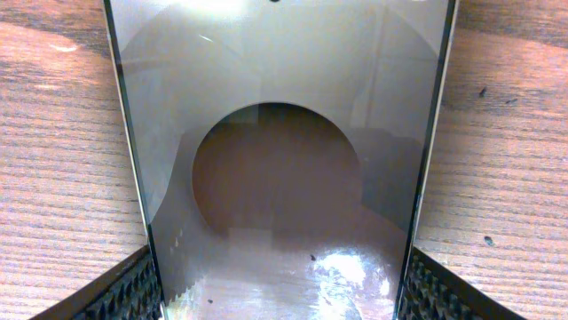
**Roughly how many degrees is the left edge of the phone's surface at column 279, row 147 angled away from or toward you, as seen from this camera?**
2 degrees away from me

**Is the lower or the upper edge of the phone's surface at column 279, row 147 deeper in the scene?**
the lower edge

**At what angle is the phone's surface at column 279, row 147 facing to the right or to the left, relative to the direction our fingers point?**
0 degrees

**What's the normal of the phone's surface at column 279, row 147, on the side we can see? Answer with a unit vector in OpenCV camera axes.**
[-0.01, 0.32, -0.95]

